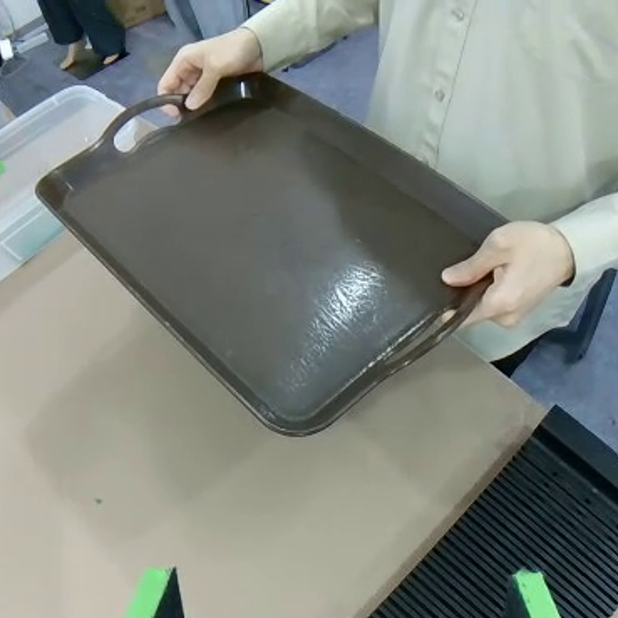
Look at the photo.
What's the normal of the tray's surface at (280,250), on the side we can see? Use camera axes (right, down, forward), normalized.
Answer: x=0.03, y=-0.62, z=-0.79
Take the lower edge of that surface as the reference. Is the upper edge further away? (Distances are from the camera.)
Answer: yes
